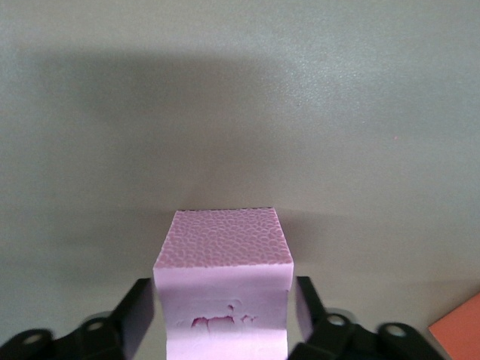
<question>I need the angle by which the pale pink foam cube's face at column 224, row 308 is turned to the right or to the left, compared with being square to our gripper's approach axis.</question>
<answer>4 degrees to the right.</answer>
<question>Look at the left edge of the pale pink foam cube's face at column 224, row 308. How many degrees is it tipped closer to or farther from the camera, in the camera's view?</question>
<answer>2 degrees closer to the camera.</answer>
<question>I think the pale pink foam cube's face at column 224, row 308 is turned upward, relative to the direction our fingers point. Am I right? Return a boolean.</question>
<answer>False</answer>
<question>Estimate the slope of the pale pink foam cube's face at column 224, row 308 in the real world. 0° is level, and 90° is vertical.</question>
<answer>2 degrees.</answer>
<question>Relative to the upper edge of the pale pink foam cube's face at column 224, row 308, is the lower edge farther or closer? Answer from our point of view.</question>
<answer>Farther.</answer>
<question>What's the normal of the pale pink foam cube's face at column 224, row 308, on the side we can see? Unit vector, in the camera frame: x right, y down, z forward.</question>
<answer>(0.06, 0.31, -0.95)</answer>
